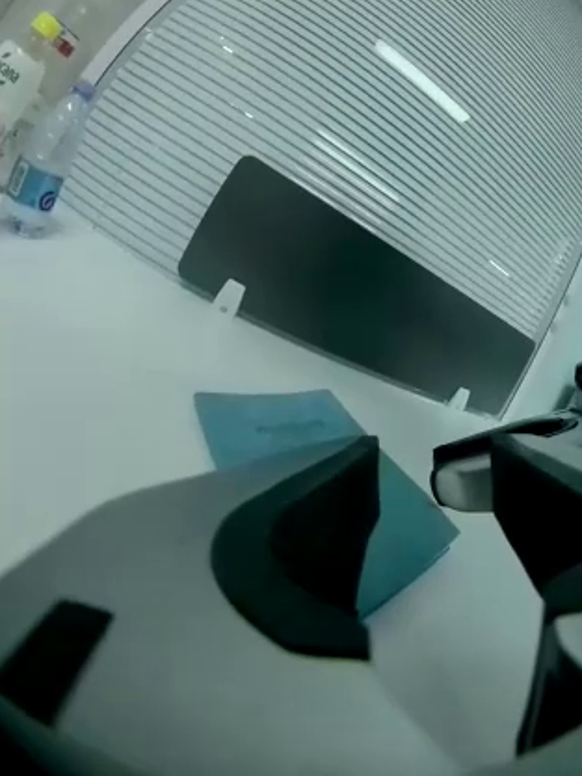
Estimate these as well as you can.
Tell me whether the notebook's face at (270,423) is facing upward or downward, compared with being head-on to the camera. up
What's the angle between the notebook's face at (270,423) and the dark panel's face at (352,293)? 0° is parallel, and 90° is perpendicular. 85°
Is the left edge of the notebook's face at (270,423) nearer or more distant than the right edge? nearer
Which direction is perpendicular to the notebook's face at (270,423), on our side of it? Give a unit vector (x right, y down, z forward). [0.27, -0.81, -0.51]
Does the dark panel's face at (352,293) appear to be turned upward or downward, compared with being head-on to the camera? down
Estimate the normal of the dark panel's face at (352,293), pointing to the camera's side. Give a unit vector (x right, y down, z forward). [-0.01, 0.45, -0.89]
